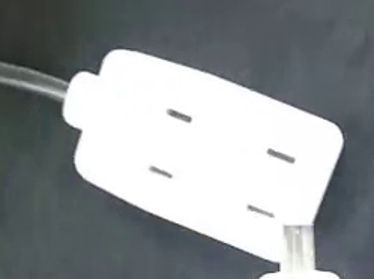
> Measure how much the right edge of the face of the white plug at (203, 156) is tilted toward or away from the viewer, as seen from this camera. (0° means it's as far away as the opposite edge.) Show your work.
Normal (right, down, forward): [-0.24, 0.10, -0.97]
Result: Toward by 12 degrees
